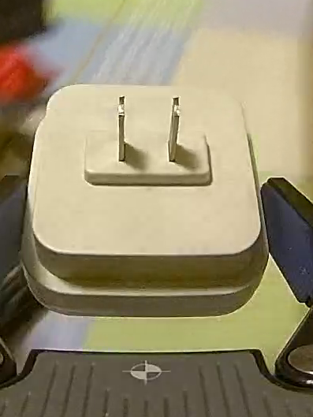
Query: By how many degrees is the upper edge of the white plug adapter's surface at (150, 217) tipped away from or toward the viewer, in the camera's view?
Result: 37 deg away
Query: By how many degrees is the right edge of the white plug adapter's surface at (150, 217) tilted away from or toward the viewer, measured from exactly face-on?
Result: 2 deg away
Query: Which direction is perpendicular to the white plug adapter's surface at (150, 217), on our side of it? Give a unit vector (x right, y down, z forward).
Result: x=0.04, y=-0.61, z=-0.79
